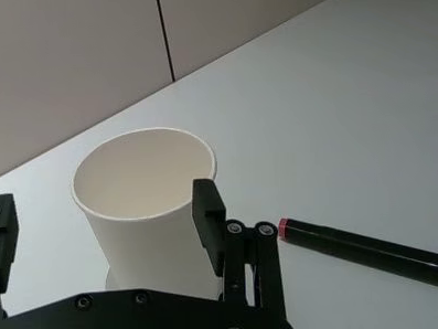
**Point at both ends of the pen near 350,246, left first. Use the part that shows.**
278,227 and 437,271

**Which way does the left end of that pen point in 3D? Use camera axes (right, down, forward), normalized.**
x=-0.96, y=-0.18, z=0.21

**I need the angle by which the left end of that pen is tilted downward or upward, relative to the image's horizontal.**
15 degrees upward

